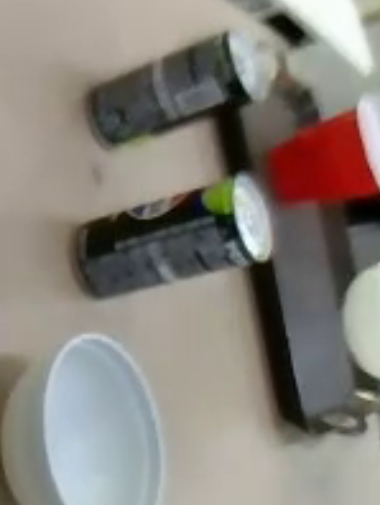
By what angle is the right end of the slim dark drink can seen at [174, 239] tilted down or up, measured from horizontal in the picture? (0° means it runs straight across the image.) 12 degrees up
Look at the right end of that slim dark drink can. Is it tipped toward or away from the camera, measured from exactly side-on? Toward
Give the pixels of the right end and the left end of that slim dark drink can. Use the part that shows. [271, 219] and [78, 261]
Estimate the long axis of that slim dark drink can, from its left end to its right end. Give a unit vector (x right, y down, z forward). x=0.90, y=-0.19, z=-0.40
